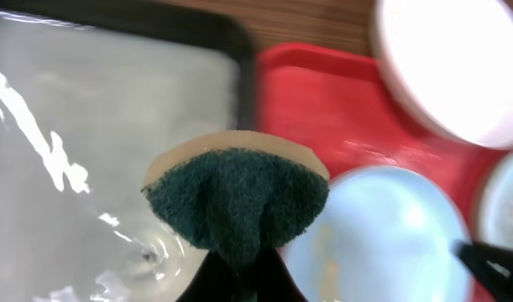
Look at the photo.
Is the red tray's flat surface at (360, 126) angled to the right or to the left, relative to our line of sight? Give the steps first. Normal (right, down, forward): (0.31, -0.02, -0.95)
Result: right
